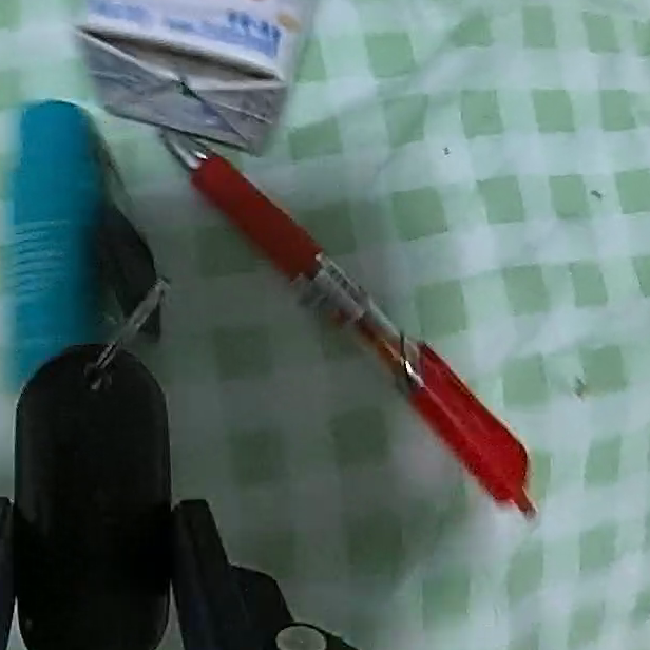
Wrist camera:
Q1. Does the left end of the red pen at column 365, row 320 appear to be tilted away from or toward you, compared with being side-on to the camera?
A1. Toward

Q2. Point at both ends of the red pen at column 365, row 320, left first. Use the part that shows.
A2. column 171, row 146 and column 541, row 509

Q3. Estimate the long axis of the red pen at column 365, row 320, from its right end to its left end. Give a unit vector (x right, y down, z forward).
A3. x=-0.73, y=-0.68, z=-0.13

